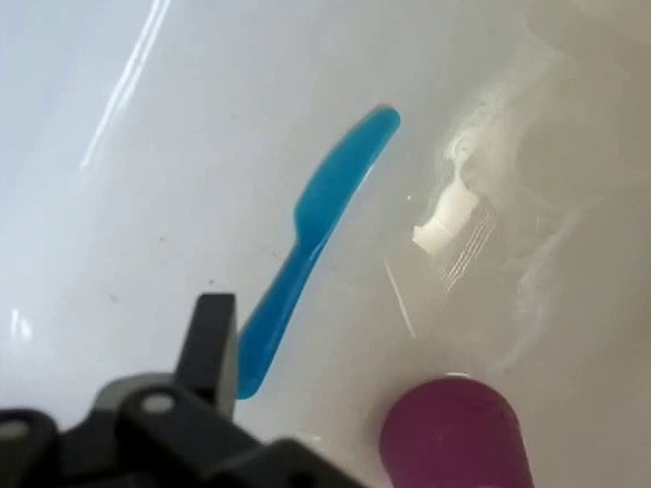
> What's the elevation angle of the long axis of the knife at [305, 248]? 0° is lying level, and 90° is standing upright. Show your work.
Ends: upper [380, 101]; lower [231, 395]
Axis, lower to upper (right, down, forward): (0.44, -0.87, -0.20)
Up: (0.07, 0.25, -0.97)
Result: 0°
